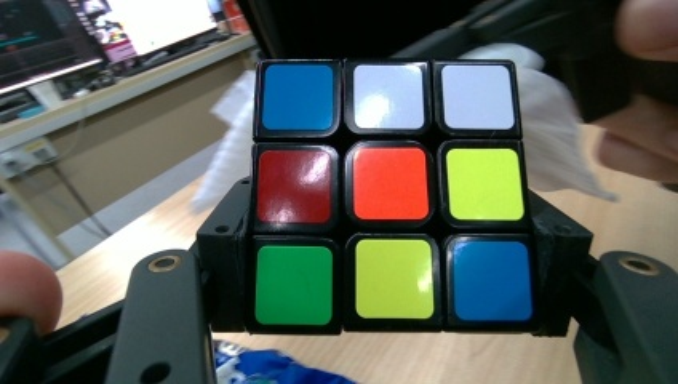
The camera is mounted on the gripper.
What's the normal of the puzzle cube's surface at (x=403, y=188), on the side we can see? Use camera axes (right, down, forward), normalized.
(-0.03, -0.18, -0.98)

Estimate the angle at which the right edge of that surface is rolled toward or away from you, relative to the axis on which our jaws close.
Toward by 2 deg.

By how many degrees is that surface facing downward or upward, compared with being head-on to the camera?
Up by 11 deg.

